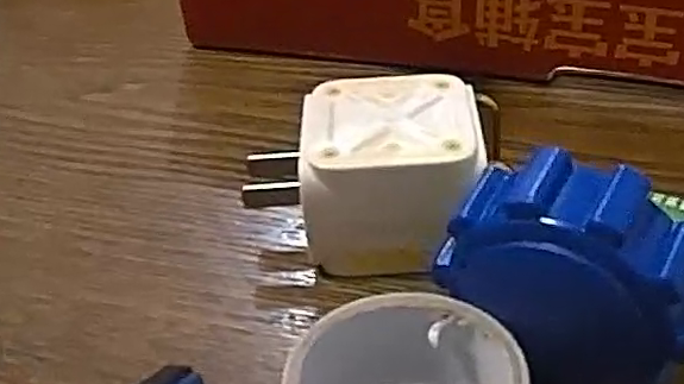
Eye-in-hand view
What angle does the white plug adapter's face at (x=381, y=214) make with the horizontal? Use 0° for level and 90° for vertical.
87 degrees
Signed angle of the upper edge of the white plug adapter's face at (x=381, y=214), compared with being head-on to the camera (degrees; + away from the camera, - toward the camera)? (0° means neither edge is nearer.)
-35
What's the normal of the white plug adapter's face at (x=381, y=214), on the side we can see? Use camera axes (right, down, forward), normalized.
[-0.02, 0.56, -0.83]
